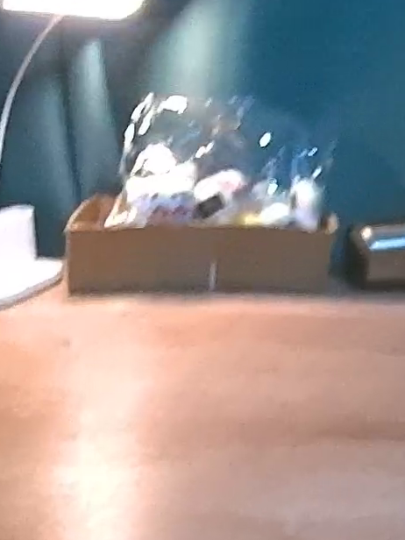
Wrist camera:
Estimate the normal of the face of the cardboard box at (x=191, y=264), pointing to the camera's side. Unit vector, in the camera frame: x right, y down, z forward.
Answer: (-0.05, 0.40, -0.91)
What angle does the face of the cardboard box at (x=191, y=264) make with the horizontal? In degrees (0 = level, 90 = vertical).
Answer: 84°.
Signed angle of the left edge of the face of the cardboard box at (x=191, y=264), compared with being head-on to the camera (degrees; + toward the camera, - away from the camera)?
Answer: -4
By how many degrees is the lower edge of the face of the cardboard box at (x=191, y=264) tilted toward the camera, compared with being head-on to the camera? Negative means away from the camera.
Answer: -23
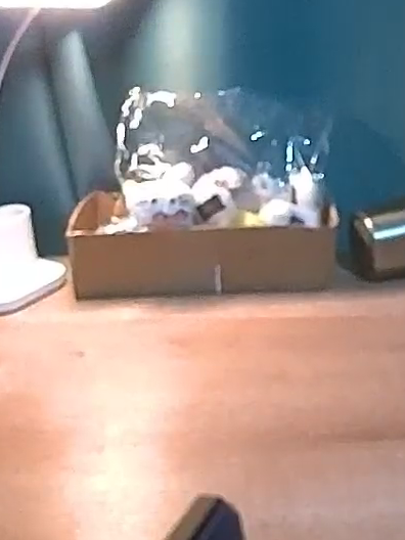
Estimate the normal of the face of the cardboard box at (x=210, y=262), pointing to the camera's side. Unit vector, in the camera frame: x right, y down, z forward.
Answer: (-0.04, 0.44, -0.90)
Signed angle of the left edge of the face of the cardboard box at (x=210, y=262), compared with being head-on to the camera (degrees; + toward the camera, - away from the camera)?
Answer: -2
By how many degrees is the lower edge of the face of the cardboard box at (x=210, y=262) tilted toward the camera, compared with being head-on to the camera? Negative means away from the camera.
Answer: -25
